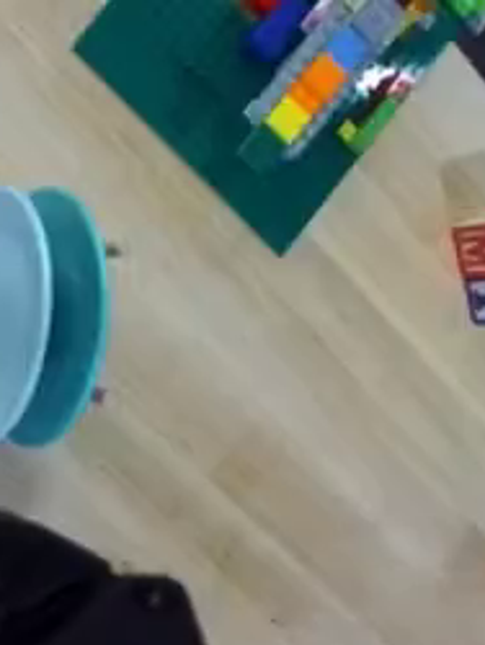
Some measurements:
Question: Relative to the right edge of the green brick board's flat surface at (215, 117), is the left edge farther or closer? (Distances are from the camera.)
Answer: Closer

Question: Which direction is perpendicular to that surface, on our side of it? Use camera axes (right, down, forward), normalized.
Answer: [0.51, 0.06, -0.86]

